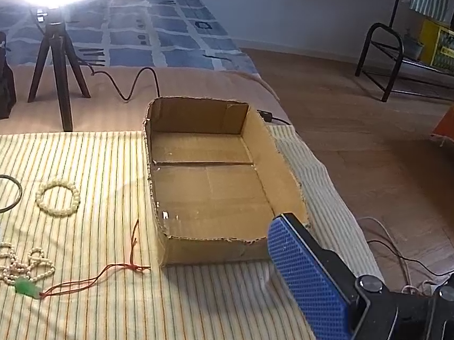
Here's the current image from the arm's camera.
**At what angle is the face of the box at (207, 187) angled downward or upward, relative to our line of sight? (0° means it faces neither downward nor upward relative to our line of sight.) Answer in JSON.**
{"direction": "up", "degrees": 45}

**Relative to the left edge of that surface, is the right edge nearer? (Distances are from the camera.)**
no

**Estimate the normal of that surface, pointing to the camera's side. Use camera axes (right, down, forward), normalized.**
(0.24, -0.73, -0.64)

